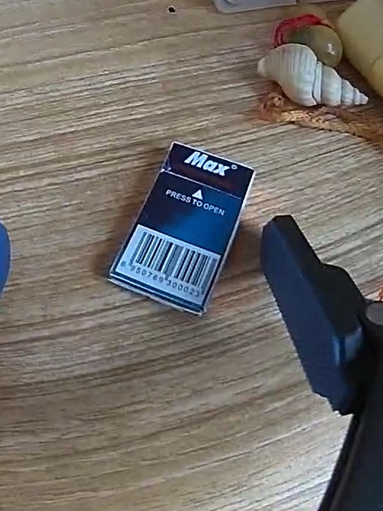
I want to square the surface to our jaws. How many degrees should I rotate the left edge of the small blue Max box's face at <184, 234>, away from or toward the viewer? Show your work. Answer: Normal (right, down, forward): [0.12, -0.32, -0.94]
Line between the fingertips: [0.99, -0.02, 0.14]
Result: 0 degrees
